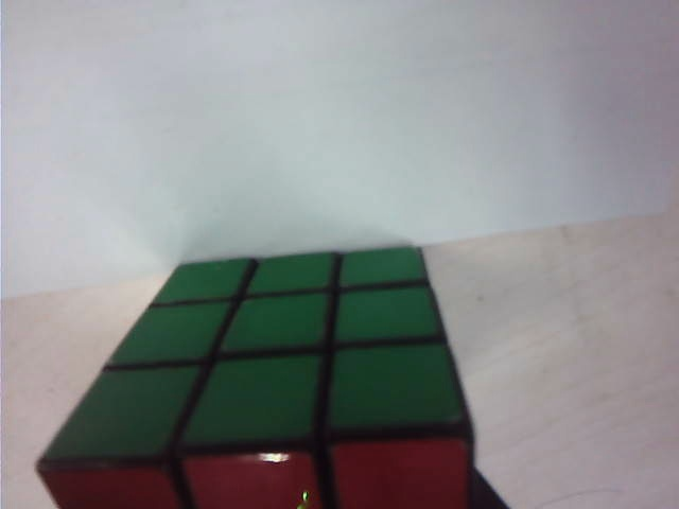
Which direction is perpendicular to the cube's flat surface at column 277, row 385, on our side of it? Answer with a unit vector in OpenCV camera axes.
(-0.14, -0.88, -0.46)
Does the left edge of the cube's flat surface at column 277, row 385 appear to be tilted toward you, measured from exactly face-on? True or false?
false
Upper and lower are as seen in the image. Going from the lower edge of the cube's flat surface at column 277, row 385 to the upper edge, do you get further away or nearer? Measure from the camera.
further away
